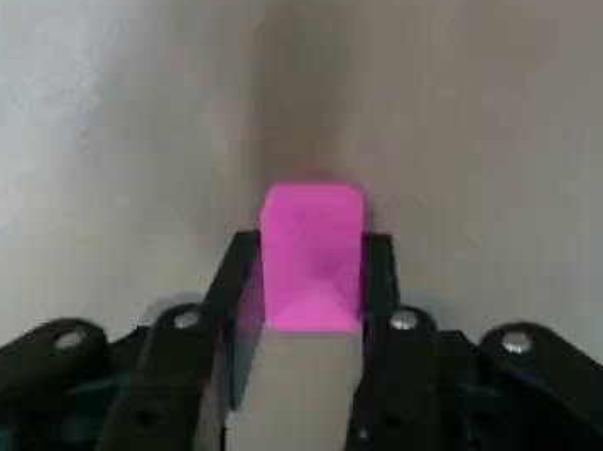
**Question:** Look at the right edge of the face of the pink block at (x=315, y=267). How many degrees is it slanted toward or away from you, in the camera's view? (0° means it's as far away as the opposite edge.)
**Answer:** 3° toward

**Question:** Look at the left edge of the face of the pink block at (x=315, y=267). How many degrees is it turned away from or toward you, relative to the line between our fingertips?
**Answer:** 1° toward

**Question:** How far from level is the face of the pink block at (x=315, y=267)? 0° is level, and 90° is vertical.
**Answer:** 9°

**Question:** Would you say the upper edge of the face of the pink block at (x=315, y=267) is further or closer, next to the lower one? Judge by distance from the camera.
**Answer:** Closer

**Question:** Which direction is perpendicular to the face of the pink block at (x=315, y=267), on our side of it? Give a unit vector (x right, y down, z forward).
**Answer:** (-0.07, 0.33, -0.94)

